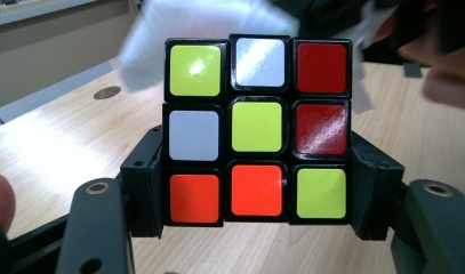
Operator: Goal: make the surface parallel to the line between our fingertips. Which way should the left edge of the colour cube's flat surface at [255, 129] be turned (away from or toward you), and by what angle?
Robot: Turn it toward me by 1 deg
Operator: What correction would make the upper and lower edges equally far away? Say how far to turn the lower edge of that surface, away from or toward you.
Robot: Turn it toward me by 1 deg
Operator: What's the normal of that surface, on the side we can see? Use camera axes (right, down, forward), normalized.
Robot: x=0.02, y=0.04, z=-1.00
